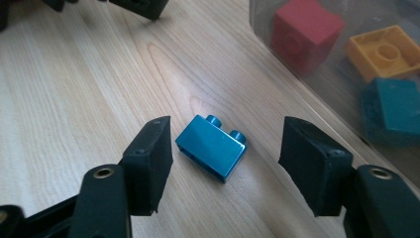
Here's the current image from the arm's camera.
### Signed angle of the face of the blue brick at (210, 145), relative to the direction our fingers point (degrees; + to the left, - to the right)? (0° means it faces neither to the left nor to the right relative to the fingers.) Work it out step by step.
Normal (right, down, forward): (-0.04, -0.43, -0.90)
Fingers: (-0.01, -0.31, 0.95)
Result: 4

